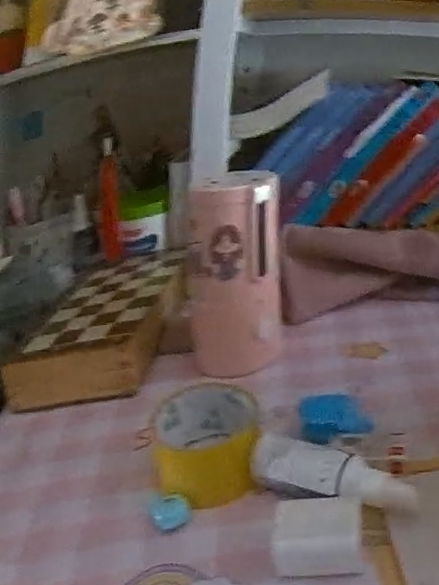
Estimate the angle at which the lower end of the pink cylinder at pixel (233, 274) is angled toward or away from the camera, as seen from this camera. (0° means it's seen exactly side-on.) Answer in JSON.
{"direction": "away", "degrees": 18}
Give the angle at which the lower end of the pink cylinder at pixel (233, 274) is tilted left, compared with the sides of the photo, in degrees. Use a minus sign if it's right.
-2
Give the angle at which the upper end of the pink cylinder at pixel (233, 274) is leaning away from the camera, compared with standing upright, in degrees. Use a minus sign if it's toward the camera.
0
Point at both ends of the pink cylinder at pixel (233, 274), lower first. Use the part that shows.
(241, 376) and (232, 172)
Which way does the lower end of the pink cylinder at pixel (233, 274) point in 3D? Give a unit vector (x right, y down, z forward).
(0.11, 0.94, 0.33)
